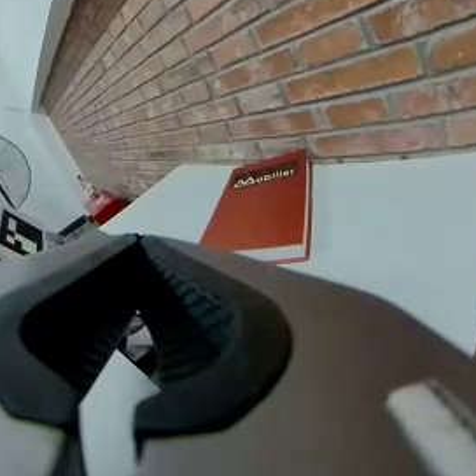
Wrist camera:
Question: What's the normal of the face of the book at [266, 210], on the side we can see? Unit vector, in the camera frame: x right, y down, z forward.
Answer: (-0.39, -0.68, -0.62)

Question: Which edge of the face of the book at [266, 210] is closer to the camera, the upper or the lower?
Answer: lower

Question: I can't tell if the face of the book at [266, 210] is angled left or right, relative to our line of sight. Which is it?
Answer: left

